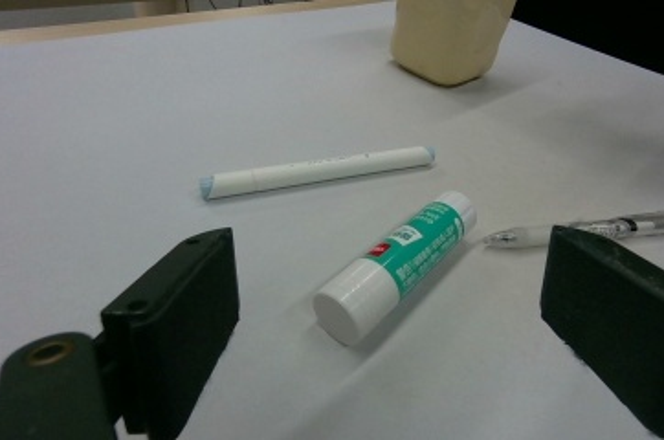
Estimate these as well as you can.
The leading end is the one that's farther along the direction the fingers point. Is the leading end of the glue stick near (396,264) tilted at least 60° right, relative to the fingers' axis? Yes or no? No
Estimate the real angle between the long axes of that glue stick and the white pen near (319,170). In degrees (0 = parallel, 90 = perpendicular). 25°
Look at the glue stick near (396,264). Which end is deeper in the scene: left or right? Right
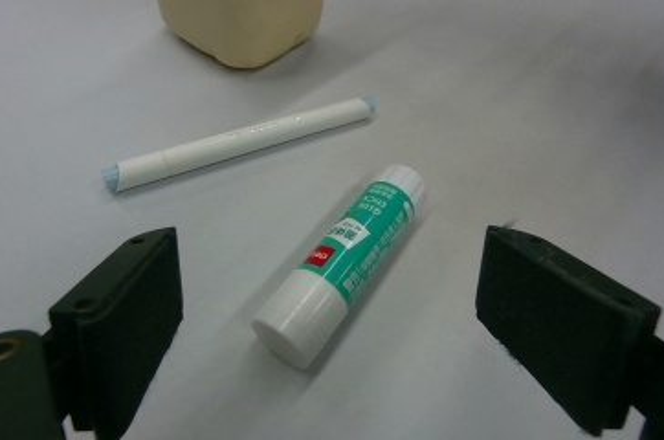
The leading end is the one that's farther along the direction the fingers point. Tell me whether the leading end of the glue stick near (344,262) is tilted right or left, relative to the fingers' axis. Right
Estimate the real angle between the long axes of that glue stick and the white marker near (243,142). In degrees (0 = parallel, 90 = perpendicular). 27°
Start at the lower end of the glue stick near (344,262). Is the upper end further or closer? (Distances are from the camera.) Further
